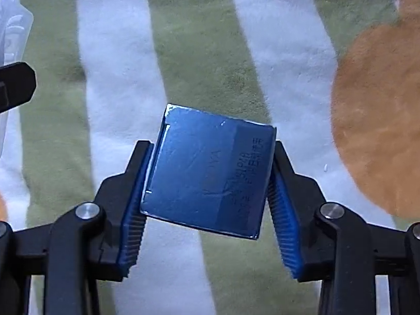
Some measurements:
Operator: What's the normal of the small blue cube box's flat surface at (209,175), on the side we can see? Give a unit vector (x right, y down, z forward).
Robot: x=0.00, y=-0.17, z=-0.99
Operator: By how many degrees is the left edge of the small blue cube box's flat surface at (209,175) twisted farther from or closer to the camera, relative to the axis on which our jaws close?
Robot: farther by 1 degree
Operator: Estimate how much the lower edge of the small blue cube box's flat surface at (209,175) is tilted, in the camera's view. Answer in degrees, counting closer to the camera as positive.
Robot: 7
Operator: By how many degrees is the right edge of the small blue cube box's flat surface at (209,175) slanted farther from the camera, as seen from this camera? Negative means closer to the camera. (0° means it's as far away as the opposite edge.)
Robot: 0
